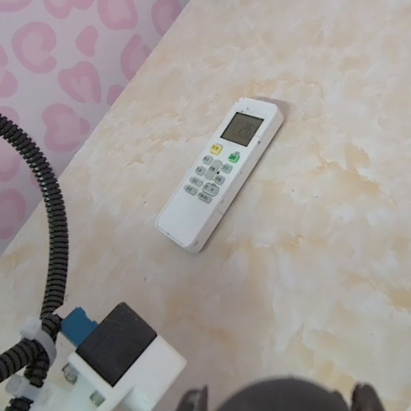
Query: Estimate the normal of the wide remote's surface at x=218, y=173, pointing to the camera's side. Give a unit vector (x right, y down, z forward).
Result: (-0.59, -0.49, -0.64)
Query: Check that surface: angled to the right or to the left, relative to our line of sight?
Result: left
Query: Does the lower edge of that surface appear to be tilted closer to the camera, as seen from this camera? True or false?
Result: true
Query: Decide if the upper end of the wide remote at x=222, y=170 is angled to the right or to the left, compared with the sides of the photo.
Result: right
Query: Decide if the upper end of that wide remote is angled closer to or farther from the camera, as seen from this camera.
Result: farther
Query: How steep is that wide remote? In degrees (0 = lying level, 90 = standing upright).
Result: 0 degrees
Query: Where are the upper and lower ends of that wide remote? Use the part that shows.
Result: x=267, y=99 and x=175, y=242
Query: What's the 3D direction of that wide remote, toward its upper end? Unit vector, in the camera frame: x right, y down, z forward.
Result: (0.55, -0.83, 0.11)
